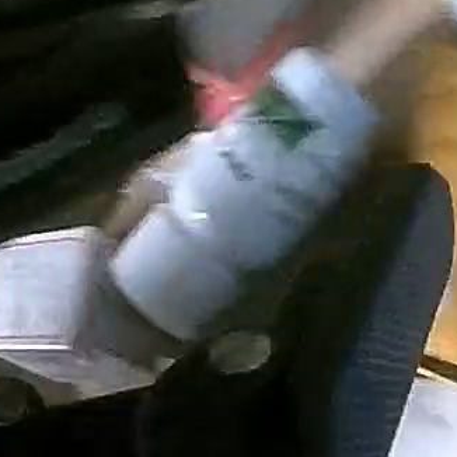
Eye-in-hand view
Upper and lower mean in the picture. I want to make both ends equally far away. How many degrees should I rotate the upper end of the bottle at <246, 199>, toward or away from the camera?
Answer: Turn it away from the camera by 9°.
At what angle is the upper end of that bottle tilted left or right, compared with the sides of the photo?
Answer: Right by 40°.
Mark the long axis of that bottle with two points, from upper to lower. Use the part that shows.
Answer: <348, 79> and <149, 319>
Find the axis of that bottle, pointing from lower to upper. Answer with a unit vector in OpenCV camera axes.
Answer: [0.64, -0.75, -0.19]
